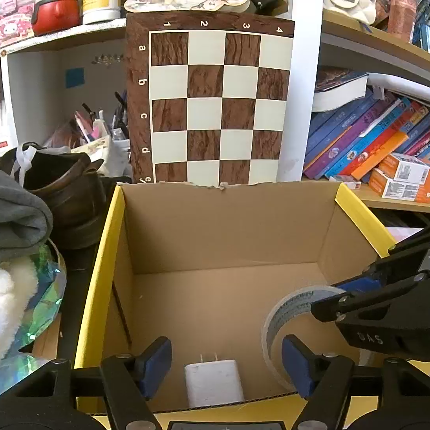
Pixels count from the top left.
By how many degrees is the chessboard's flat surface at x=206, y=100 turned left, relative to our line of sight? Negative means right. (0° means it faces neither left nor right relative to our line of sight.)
-8
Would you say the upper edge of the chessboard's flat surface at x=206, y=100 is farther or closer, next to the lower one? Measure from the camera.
closer
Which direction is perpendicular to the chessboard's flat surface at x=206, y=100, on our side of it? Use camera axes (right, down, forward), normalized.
[0.17, 0.50, -0.85]
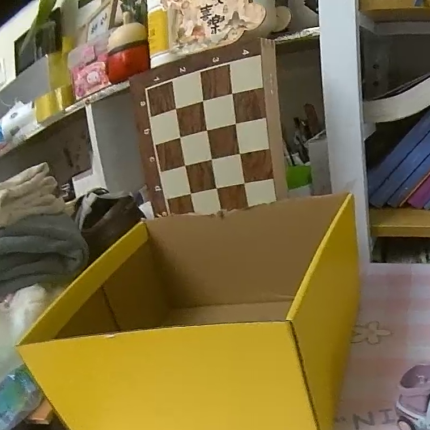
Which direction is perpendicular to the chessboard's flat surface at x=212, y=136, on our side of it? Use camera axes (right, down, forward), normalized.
[-0.38, 0.33, -0.86]
